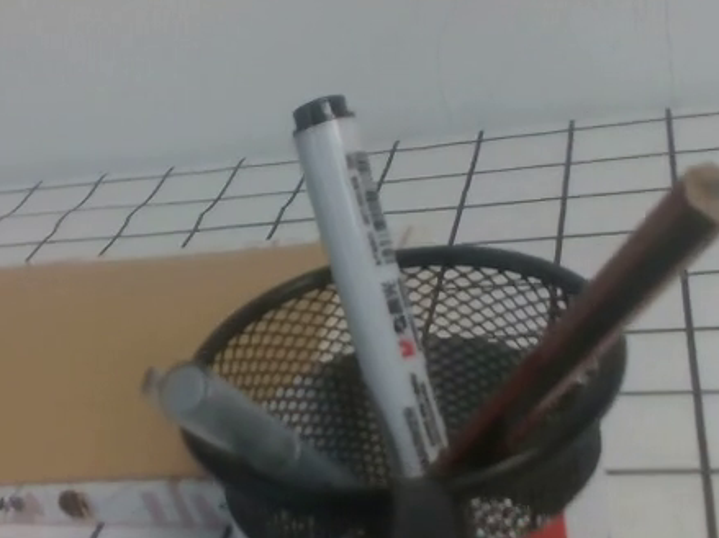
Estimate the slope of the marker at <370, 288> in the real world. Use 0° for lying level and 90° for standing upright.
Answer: 56°
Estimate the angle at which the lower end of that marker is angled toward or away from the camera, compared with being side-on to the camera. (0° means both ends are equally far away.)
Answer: 5° toward
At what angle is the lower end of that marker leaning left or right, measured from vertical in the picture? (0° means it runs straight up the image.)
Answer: 16° right
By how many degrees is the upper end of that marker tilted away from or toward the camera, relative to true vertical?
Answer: 33° away
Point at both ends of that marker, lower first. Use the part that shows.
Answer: <425, 474> and <316, 99>
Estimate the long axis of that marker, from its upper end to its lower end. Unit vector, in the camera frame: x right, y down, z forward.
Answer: x=0.28, y=0.95, z=-0.11
